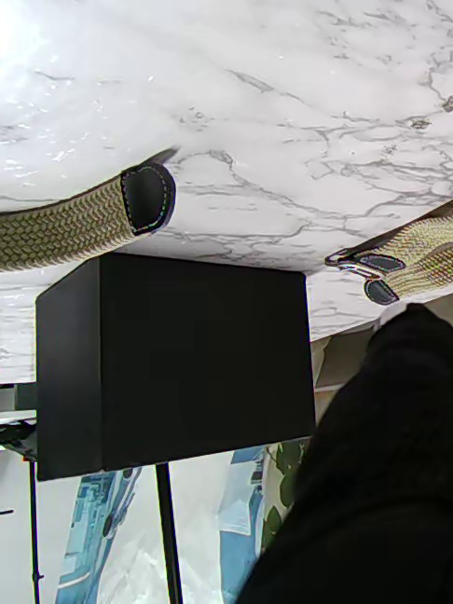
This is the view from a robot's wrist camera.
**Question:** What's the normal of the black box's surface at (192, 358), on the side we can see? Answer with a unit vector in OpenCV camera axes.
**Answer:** (0.45, -0.19, -0.87)

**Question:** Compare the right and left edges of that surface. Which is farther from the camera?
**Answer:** Right

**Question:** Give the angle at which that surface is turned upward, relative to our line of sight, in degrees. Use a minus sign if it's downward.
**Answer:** 8

